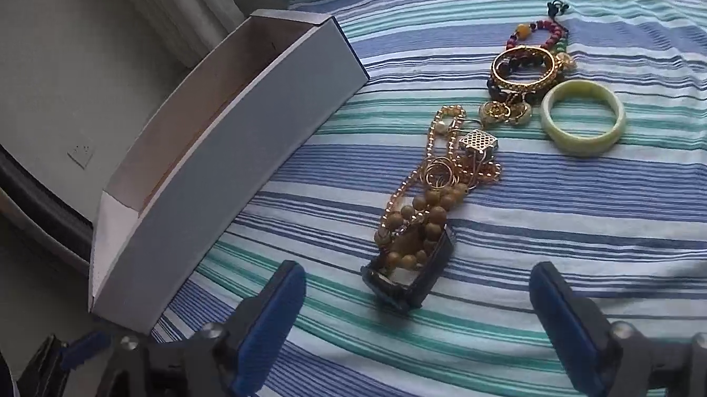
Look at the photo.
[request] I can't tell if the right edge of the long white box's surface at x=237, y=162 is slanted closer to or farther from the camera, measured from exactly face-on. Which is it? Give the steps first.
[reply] Normal (right, down, forward): x=0.55, y=0.50, z=-0.67
Result: farther
